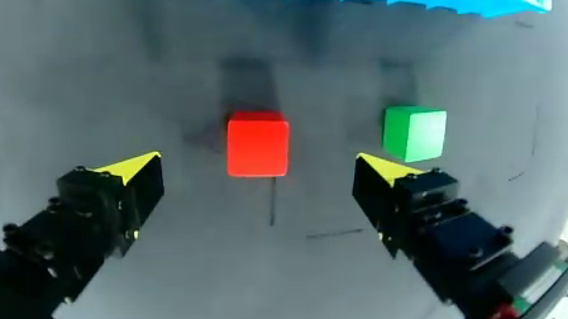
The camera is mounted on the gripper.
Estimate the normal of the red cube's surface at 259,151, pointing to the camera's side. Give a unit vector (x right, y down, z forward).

x=0.12, y=0.34, z=-0.93

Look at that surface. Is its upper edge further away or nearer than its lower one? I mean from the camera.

Nearer

